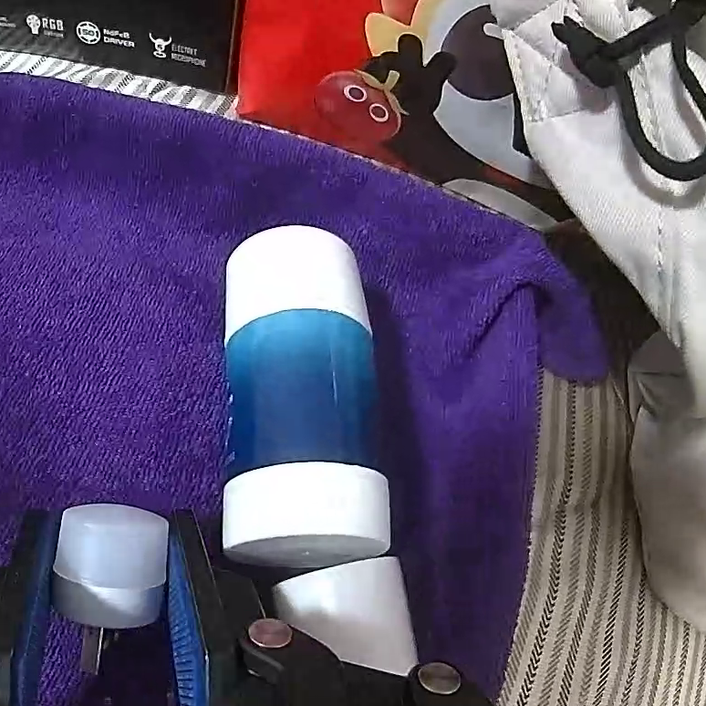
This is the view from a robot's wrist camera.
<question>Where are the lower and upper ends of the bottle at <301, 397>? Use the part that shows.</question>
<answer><305, 568> and <285, 226></answer>
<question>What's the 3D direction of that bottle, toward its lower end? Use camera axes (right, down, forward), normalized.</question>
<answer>[0.11, 0.86, -0.50]</answer>
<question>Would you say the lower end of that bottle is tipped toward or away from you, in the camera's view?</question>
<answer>Toward.</answer>
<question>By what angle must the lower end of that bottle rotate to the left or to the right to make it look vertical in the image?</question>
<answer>Turn it left by 3 degrees.</answer>
